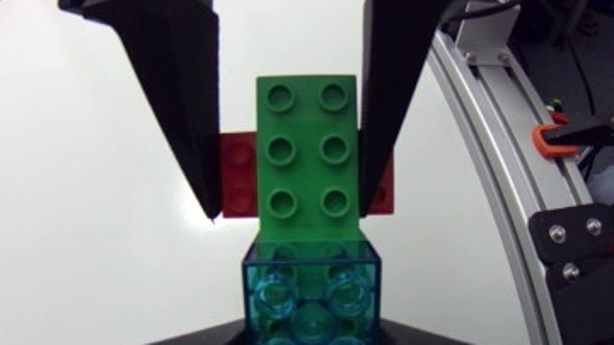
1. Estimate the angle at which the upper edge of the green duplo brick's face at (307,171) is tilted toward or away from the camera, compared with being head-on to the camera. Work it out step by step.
Normal (right, down, forward): (-0.03, -0.07, -1.00)
Result: 4 degrees away
